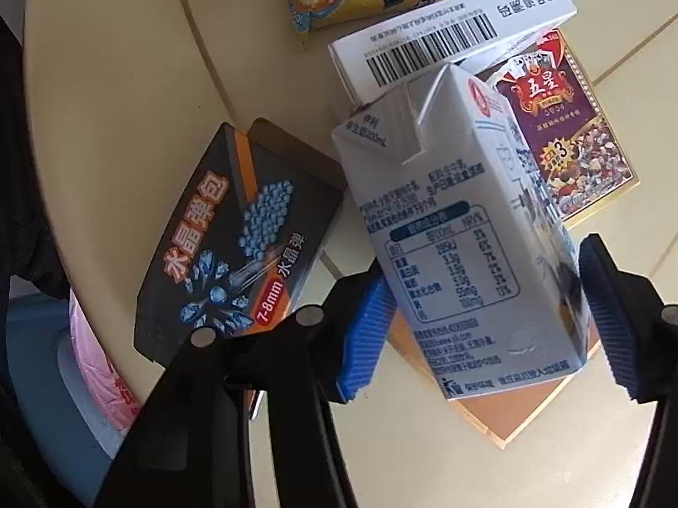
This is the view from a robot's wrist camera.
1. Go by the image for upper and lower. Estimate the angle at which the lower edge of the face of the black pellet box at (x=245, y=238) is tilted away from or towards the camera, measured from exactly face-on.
towards by 6°
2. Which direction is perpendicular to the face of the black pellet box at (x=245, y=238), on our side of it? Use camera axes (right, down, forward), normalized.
(0.00, -0.06, -1.00)
